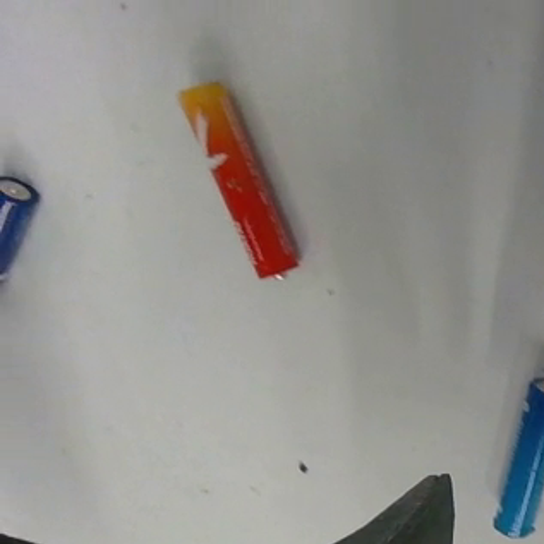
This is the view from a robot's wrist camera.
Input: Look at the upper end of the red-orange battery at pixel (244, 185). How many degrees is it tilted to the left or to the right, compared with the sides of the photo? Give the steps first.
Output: Ends: upper (202, 85); lower (280, 275)
Result: 22° left
